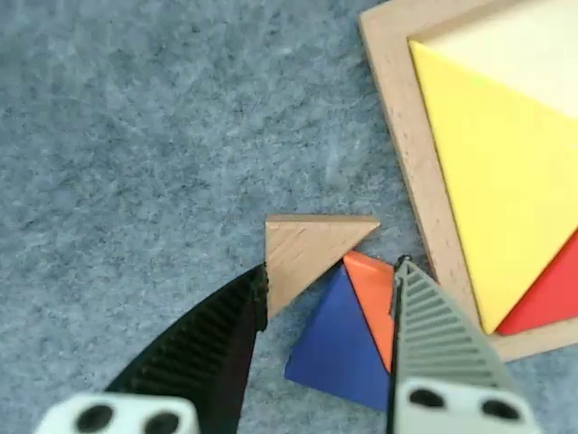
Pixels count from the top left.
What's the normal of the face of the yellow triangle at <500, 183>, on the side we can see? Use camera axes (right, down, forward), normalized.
(-0.05, 0.38, -0.92)
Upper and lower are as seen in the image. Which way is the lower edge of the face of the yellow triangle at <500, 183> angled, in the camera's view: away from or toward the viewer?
away
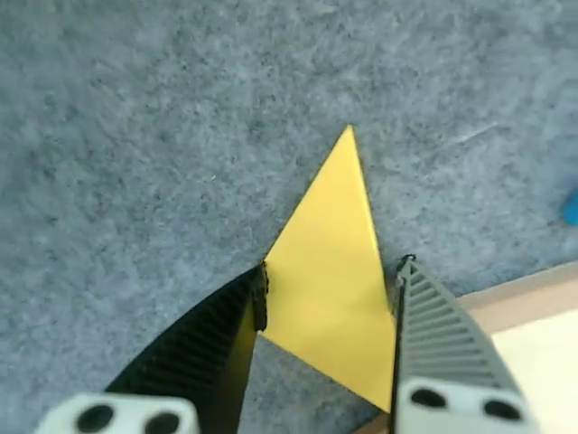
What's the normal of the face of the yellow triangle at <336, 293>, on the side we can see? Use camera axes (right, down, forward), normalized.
(-0.14, 0.32, -0.94)
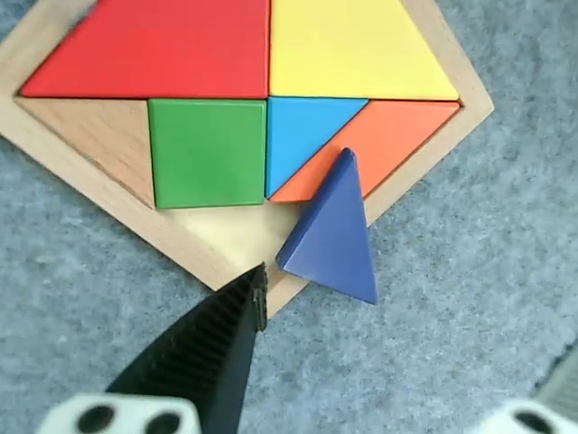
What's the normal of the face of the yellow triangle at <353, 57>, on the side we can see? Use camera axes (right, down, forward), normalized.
(0.26, 0.37, -0.89)
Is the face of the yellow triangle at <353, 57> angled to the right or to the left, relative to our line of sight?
right
